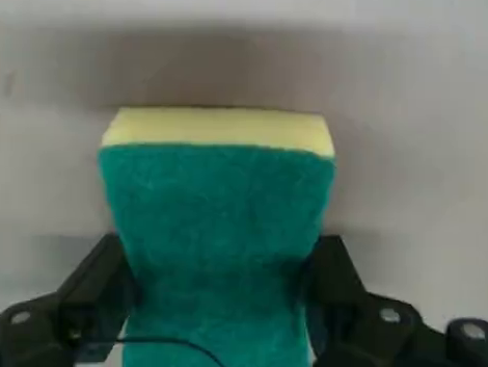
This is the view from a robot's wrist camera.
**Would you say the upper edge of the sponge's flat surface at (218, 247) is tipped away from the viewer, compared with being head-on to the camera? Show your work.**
Normal (right, down, forward): (0.03, 0.48, -0.88)
Result: No.

